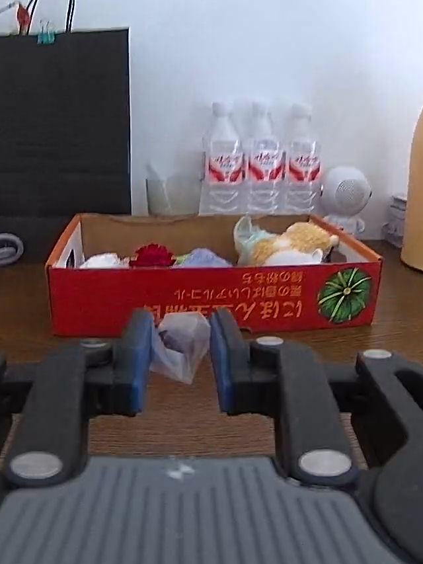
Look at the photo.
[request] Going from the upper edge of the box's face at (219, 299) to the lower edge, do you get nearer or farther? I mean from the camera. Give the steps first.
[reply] Normal (right, down, forward): x=0.12, y=0.38, z=-0.92
Result: Farther.
